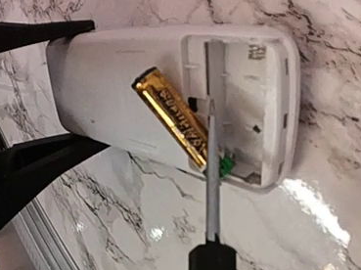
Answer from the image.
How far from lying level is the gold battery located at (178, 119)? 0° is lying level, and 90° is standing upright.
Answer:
27 deg.
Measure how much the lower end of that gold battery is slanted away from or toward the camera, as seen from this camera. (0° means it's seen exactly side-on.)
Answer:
7 deg away.
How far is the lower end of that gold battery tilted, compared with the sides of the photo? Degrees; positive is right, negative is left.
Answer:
36
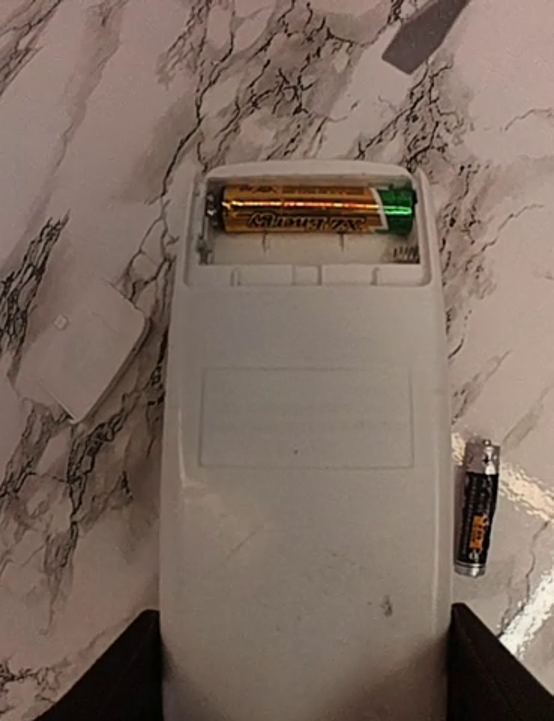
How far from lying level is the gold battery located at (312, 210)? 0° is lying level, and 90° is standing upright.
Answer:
8 deg.
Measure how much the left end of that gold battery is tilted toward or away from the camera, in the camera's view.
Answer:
2 deg away.
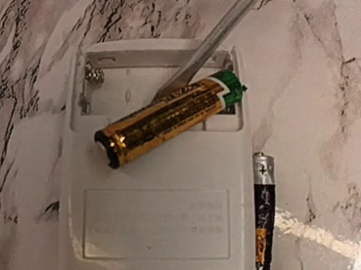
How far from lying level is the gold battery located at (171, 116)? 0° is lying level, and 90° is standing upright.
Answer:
22 deg.
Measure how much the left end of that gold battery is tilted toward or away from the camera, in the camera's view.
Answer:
25 deg toward.
